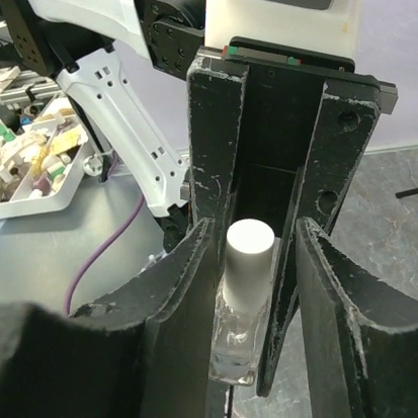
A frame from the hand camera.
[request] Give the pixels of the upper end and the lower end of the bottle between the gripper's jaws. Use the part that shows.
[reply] (253, 219) and (233, 385)
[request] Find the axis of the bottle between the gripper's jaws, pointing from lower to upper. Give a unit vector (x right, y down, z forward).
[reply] [0.04, -0.83, -0.56]
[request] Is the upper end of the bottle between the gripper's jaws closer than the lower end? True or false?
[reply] True
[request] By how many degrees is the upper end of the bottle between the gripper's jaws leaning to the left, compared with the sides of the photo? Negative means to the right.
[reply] -7
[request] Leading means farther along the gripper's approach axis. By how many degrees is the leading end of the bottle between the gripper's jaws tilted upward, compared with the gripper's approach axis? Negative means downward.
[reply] 69
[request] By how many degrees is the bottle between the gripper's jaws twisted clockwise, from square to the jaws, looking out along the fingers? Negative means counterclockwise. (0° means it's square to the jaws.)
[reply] 7
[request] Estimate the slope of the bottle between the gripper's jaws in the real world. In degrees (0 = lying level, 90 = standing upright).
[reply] 70°
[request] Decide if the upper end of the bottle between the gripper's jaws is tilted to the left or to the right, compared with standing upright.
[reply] Right
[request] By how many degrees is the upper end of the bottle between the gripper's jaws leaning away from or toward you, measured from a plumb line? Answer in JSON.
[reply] {"direction": "away", "degrees": 4}
